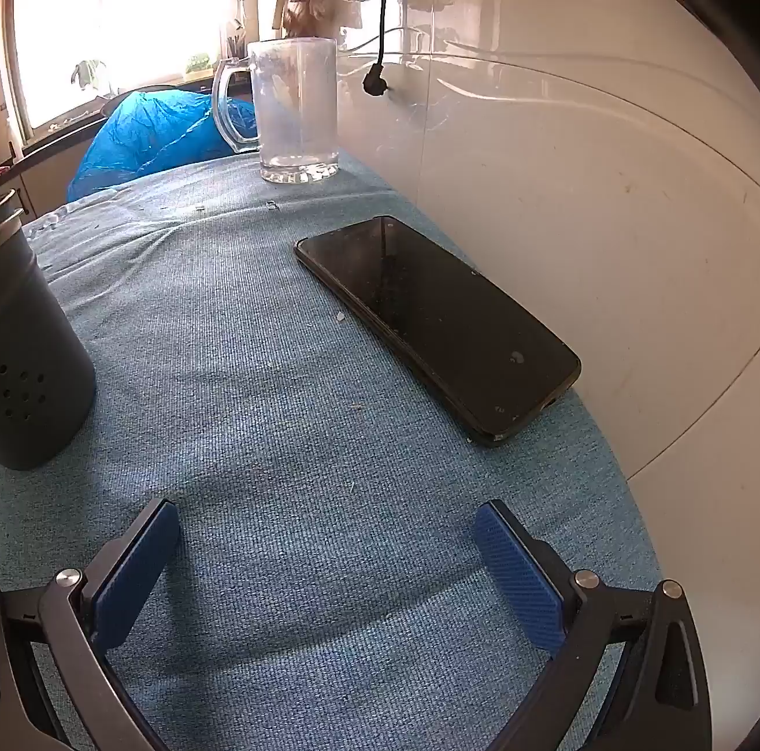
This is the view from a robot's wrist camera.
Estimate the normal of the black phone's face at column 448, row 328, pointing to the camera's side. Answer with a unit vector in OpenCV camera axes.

(0.07, -0.61, -0.79)

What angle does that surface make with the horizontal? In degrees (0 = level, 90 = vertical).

3°

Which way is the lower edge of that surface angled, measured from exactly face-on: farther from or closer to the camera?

Closer to the camera

